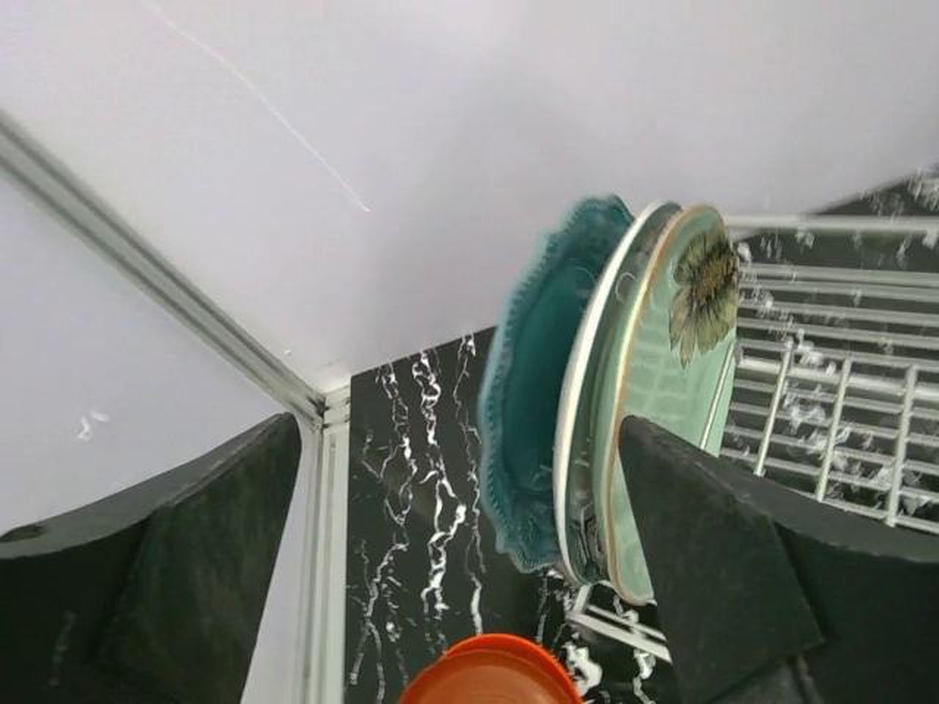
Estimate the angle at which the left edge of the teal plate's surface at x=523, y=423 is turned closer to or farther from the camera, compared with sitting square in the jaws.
Closer to the camera by 56°
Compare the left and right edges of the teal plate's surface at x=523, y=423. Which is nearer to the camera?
The left edge
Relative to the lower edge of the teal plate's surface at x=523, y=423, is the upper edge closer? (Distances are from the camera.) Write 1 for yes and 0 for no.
1
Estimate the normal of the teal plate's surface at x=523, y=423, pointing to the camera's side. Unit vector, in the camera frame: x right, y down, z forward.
x=0.83, y=0.11, z=-0.55
